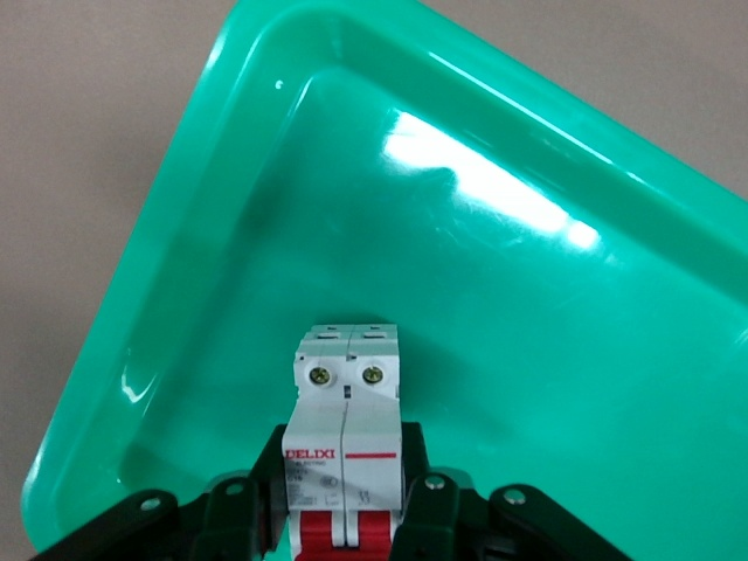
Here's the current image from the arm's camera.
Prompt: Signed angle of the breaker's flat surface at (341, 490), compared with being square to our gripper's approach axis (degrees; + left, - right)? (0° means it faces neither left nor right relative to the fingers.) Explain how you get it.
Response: Normal (right, down, forward): x=-0.02, y=0.07, z=-1.00
Fingers: x=0.00, y=-0.11, z=0.99
Result: 1

